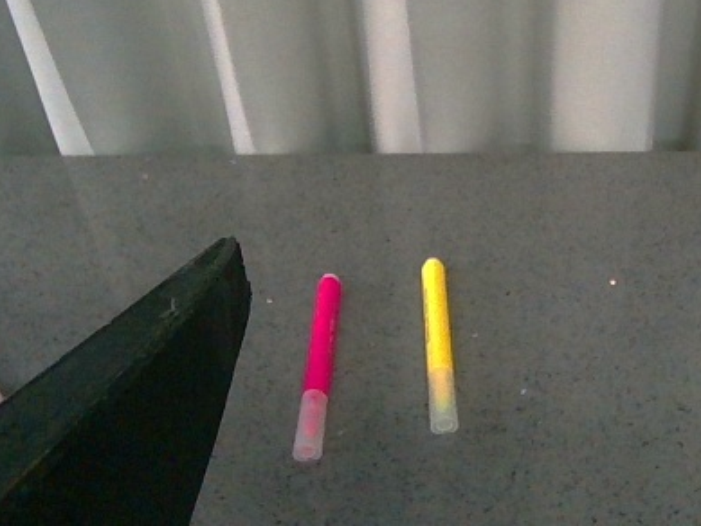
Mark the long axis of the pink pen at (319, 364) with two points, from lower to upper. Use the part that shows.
(306, 460) and (332, 274)
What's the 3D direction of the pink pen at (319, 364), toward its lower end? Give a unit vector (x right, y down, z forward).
[-0.07, 0.68, -0.73]
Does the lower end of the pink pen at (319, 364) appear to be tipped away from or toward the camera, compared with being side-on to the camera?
Toward
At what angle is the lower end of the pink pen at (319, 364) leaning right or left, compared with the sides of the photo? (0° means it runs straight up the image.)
8 degrees left
